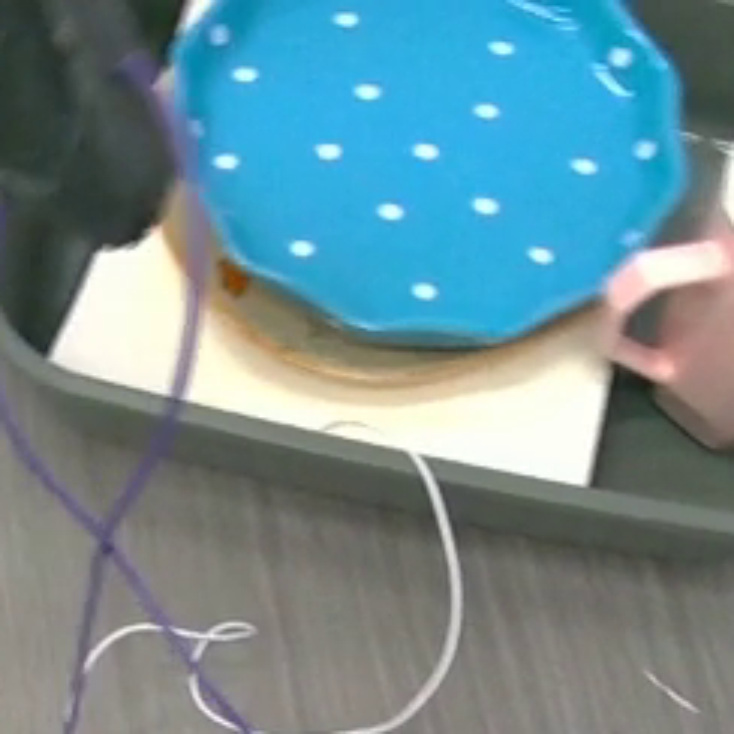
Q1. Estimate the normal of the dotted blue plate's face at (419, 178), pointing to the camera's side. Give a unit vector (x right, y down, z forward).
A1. (0.12, -0.55, -0.83)

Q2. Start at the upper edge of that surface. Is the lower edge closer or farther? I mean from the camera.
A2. closer

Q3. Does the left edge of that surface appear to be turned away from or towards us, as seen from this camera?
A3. towards

